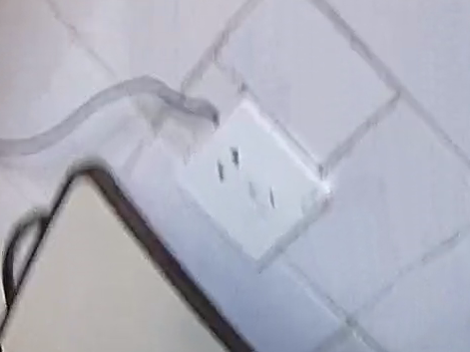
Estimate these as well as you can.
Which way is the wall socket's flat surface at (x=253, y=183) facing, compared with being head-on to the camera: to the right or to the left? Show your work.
Normal (right, down, forward): x=-0.42, y=0.46, z=-0.79
Result: To the left
